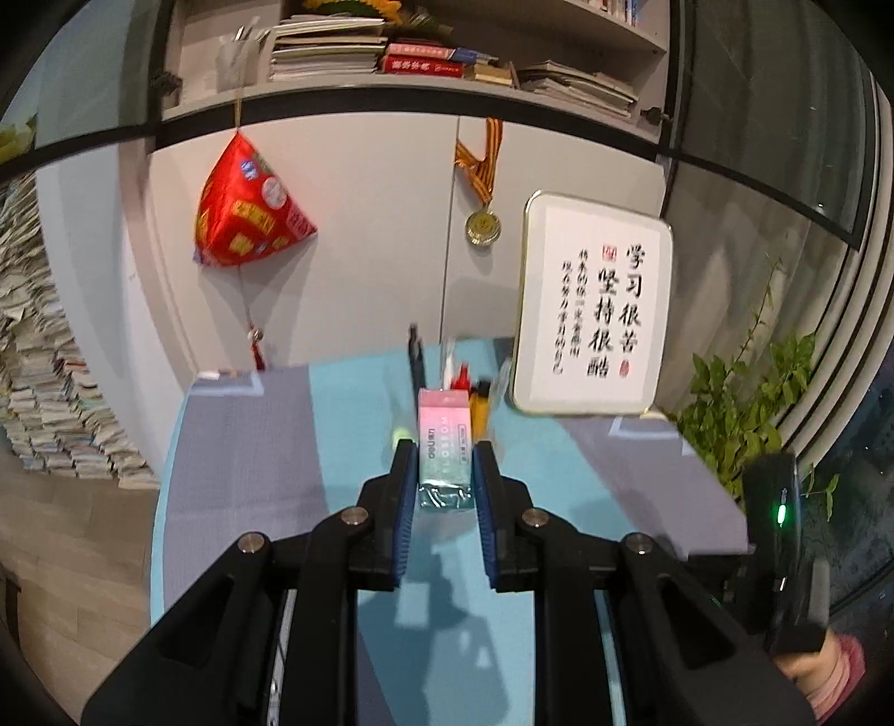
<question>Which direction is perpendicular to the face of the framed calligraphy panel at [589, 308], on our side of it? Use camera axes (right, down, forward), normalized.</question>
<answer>x=0.04, y=0.22, z=-0.98</answer>
